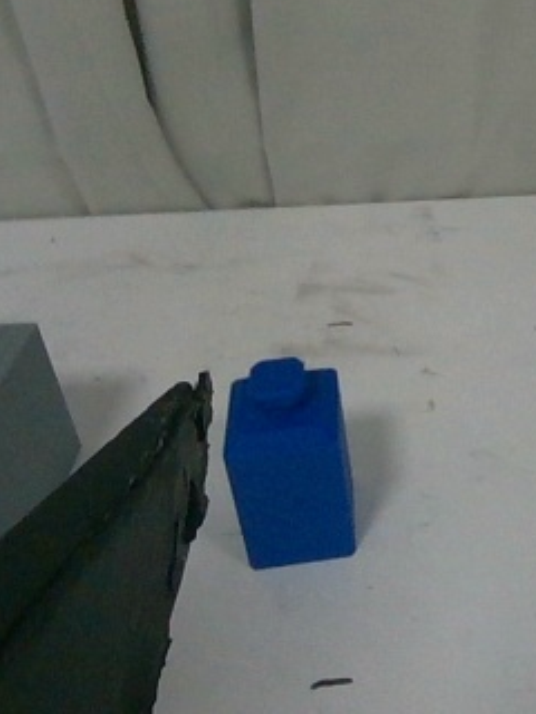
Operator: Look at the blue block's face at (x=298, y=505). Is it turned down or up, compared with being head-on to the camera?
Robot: Down.
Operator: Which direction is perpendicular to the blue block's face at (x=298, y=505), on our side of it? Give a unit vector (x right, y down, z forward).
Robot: x=0.01, y=0.68, z=-0.73
